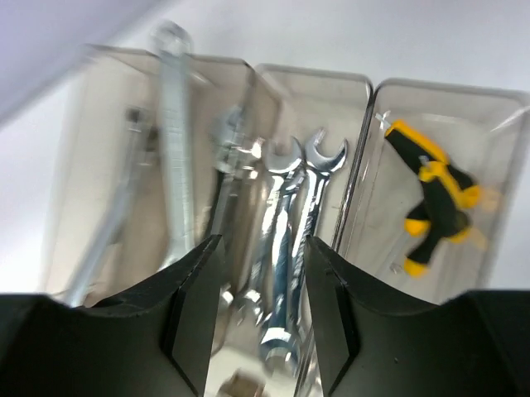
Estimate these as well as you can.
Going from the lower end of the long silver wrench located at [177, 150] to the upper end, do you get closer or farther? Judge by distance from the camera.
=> closer
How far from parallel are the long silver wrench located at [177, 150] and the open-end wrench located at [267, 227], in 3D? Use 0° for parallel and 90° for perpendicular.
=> 16°
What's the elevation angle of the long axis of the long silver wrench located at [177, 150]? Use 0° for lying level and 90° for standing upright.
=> 17°
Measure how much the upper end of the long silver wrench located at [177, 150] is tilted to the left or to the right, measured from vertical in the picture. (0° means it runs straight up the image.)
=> to the left by 2°
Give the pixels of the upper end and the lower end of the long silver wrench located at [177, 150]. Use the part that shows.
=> [172, 22] and [182, 267]
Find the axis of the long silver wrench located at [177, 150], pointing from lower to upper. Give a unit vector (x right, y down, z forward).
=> [0.03, -0.95, -0.30]
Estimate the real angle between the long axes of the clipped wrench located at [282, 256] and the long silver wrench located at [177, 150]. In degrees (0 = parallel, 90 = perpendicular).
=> 20°
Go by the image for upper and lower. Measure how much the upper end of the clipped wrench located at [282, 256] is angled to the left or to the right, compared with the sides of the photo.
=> to the right by 3°
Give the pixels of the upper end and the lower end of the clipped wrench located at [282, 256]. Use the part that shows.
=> [288, 150] and [274, 374]
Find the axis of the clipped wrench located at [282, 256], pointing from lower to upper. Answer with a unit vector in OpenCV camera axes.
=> [0.06, -1.00, 0.04]
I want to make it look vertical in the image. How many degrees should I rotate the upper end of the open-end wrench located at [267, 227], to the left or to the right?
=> turn it to the left by 13°
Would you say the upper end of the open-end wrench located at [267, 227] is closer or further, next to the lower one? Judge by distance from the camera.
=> closer
